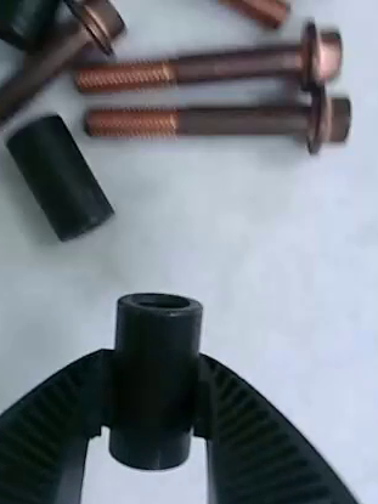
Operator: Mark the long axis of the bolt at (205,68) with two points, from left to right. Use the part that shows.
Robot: (75,81) and (342,55)
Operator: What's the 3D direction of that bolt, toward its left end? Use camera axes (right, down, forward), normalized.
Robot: [-0.99, 0.05, 0.10]
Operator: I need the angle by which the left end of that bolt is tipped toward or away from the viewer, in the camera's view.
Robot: Away by 3 degrees
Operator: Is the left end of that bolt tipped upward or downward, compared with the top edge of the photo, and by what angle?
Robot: Down by 6 degrees
